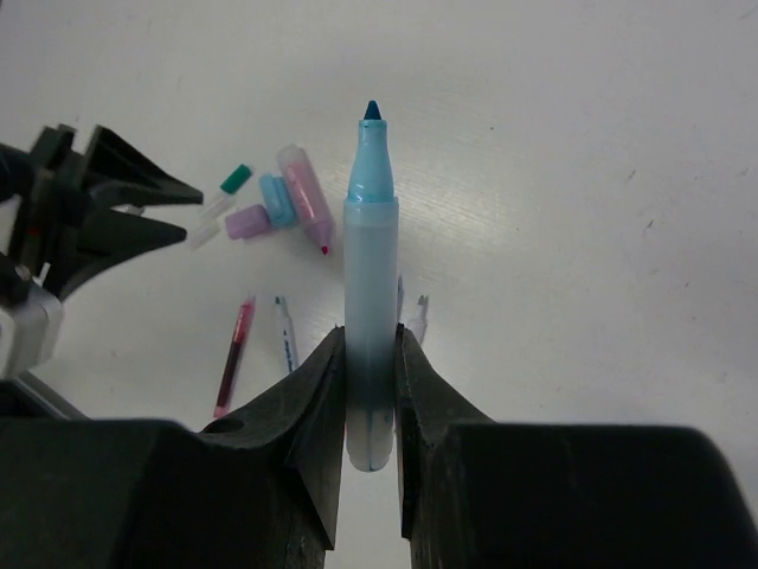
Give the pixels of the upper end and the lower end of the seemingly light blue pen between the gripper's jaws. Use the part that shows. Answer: (371, 101) and (370, 471)
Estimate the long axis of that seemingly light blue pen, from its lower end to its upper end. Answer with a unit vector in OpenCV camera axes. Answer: [0.01, -0.97, -0.26]
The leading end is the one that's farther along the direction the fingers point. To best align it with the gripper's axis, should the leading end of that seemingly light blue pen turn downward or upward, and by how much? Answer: Turn it downward by 54°
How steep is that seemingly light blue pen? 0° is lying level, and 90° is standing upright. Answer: 15°
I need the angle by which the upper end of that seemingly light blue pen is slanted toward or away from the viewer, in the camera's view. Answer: Toward the viewer by 18°
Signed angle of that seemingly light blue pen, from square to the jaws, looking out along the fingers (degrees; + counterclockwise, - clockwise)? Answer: -1
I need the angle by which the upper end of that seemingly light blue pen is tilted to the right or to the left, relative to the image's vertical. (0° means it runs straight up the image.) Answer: 0°
